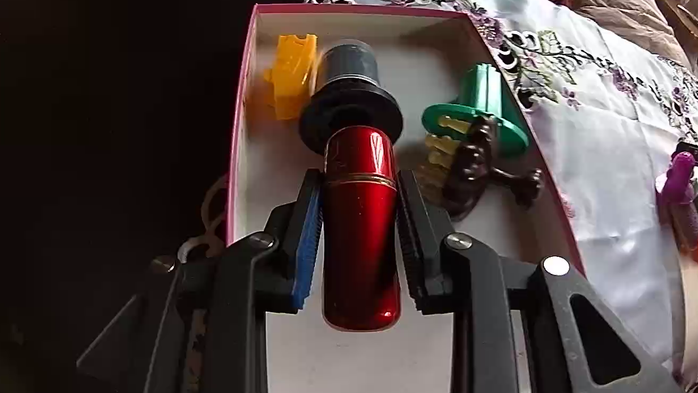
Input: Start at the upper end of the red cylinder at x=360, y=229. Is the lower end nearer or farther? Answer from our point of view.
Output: nearer
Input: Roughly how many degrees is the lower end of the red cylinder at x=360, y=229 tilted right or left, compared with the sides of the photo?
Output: 2 degrees right
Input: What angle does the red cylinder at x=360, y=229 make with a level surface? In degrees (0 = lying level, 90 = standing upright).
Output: 3 degrees
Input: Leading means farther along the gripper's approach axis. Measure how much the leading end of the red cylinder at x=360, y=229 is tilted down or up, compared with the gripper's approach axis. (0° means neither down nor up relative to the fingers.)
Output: 37 degrees up
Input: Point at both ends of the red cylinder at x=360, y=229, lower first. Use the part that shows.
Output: x=364, y=330 and x=355, y=125
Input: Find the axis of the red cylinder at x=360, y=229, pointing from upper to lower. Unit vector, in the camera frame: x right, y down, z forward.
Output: [0.02, 0.95, -0.32]
